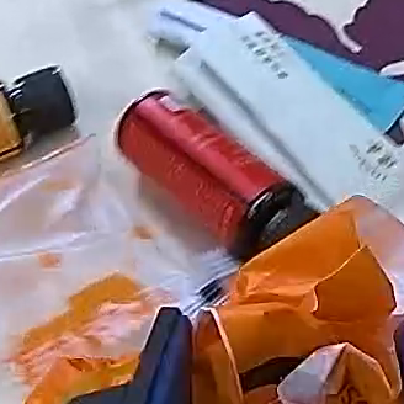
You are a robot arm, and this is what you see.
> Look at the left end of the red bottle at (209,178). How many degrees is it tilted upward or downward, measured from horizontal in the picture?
40° up
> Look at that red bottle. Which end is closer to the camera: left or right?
right
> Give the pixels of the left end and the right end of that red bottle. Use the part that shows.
(127,109) and (292,247)
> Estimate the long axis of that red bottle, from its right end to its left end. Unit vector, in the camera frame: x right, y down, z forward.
[-0.65, -0.56, 0.52]
